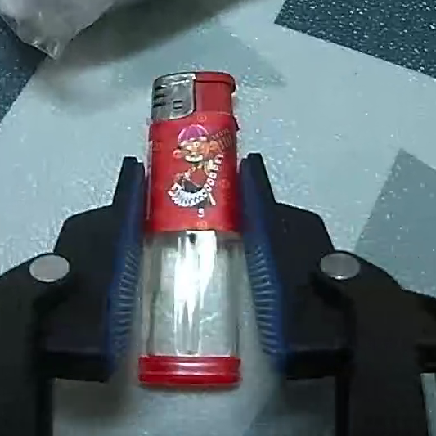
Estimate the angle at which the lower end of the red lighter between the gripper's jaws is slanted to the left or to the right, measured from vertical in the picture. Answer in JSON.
{"direction": "left", "degrees": 2}
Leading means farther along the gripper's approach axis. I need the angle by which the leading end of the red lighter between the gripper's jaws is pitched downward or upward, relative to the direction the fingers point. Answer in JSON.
{"direction": "up", "degrees": 43}
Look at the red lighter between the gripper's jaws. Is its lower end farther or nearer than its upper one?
nearer
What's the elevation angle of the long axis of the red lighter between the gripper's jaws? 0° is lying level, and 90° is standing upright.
5 degrees
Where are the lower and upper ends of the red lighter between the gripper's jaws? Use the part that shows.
(186, 387) and (199, 72)
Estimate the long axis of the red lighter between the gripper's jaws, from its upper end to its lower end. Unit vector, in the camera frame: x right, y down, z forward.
x=-0.02, y=0.97, z=-0.23
